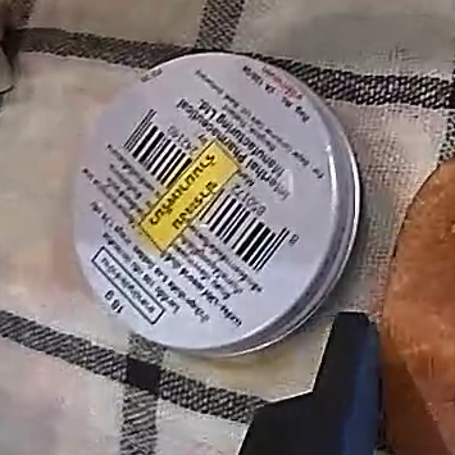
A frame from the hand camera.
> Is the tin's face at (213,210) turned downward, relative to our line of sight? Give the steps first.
Normal (right, down, forward): x=-0.40, y=-0.13, z=-0.91
Result: nope
